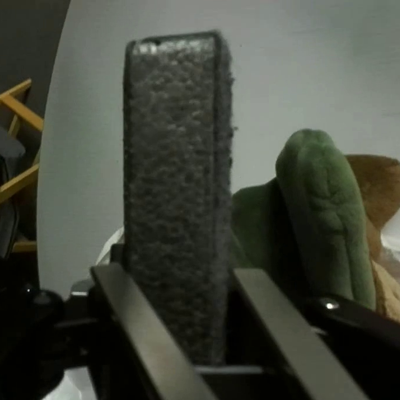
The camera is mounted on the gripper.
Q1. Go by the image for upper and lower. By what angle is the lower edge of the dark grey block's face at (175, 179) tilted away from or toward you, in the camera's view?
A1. 2° toward me

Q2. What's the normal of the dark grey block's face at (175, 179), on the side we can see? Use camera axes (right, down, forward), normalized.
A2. x=0.03, y=0.01, z=-1.00

